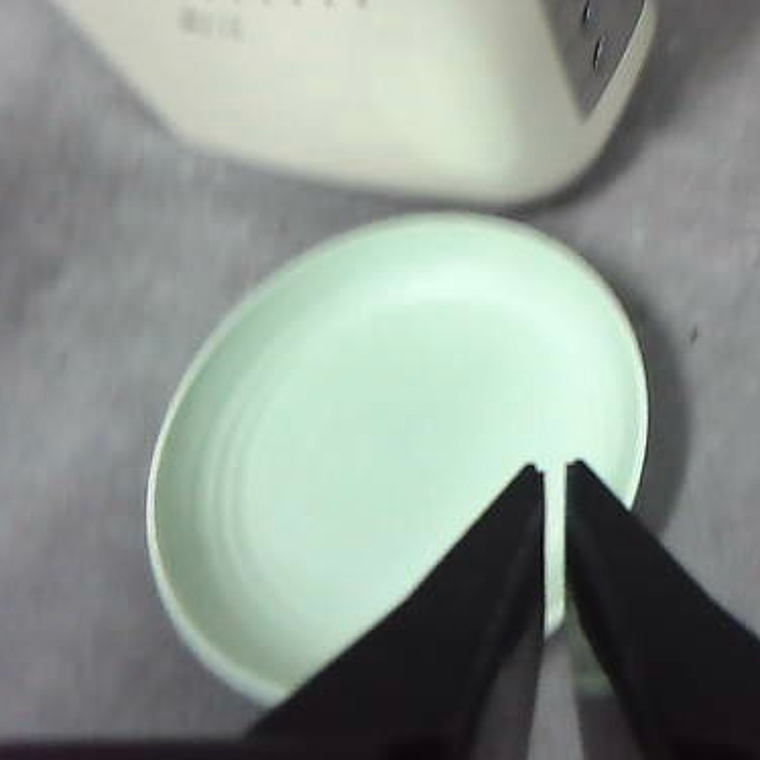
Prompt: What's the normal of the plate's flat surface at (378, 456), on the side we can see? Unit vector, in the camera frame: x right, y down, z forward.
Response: [-0.36, -0.43, -0.83]

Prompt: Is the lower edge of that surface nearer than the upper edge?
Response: Yes.

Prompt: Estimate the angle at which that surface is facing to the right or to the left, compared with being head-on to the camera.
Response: 23 degrees left.

